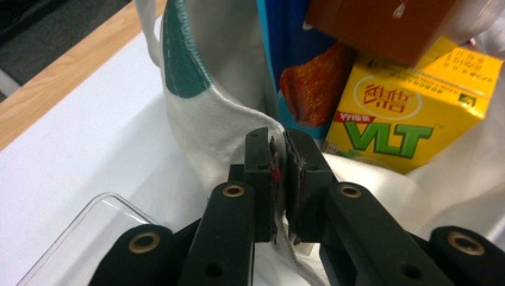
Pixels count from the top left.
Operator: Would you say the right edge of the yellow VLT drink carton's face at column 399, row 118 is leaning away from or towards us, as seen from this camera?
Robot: Towards
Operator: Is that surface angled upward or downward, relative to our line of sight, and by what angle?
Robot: Down by 47°
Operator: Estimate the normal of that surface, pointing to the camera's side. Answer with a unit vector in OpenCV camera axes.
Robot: (-0.53, 0.76, -0.38)
